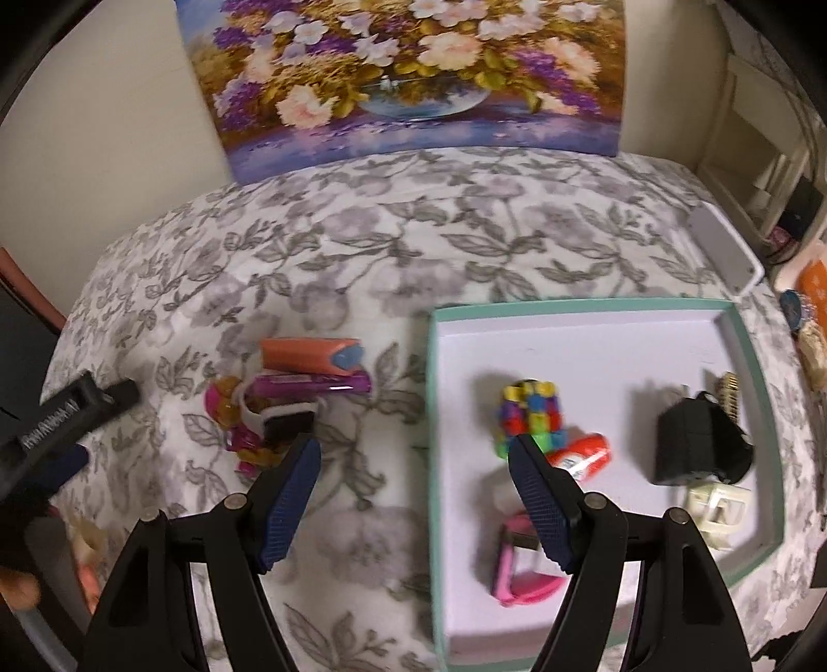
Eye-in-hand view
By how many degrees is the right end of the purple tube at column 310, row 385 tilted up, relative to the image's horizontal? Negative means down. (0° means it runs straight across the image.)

0

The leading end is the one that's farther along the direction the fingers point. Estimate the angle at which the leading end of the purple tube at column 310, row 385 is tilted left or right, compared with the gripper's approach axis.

73 degrees right

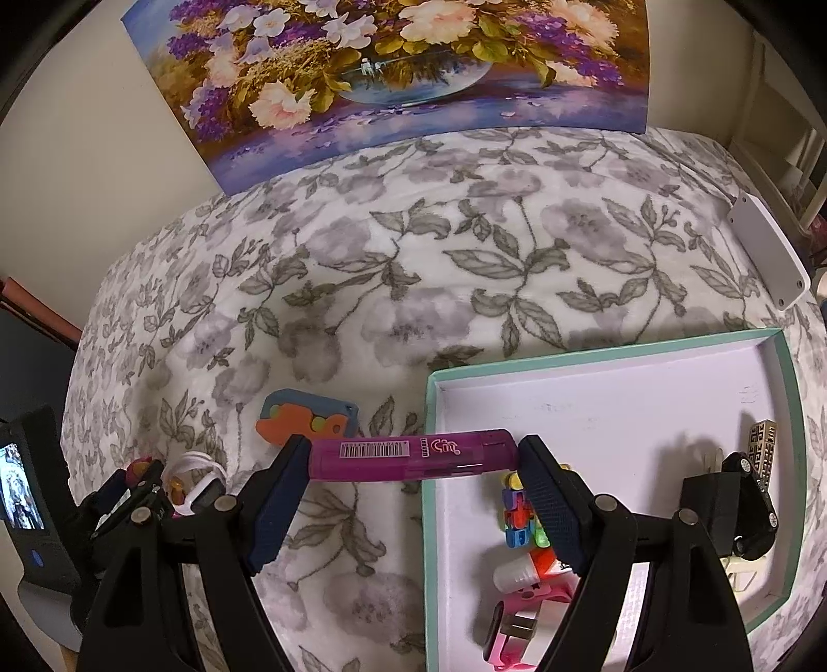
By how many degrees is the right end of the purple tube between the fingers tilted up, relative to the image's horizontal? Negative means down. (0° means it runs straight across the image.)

4

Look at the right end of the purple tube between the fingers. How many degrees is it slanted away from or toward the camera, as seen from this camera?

4 degrees away from the camera

